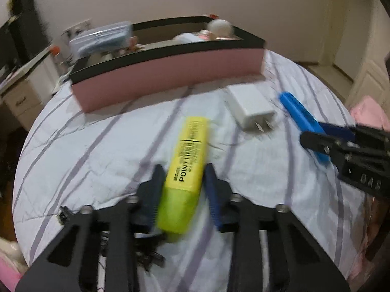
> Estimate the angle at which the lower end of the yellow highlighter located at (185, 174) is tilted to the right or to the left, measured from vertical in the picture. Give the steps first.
Ends: lower (170, 232); upper (198, 116)
Result: 13° to the left
